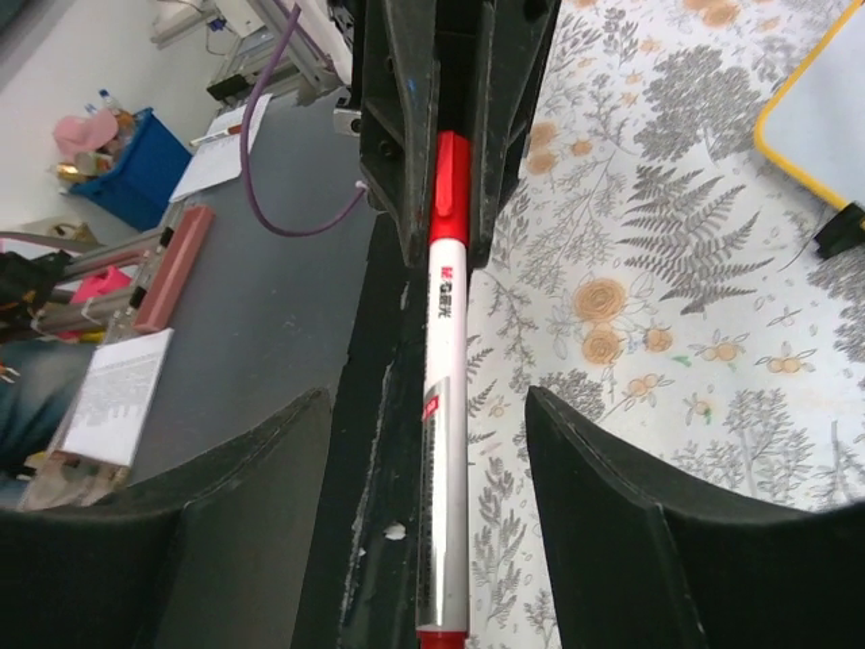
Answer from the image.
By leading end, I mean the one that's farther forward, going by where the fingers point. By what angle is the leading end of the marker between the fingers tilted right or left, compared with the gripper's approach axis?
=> Right by 2 degrees
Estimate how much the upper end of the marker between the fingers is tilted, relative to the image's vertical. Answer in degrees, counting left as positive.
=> -1
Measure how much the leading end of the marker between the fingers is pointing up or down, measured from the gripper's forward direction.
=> Up by 12 degrees
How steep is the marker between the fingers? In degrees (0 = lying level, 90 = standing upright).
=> 4 degrees
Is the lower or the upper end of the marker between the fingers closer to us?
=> Lower
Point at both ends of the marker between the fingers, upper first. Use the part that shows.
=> (450,131) and (439,648)
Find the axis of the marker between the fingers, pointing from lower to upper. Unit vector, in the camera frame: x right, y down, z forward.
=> (0.03, -0.88, 0.48)
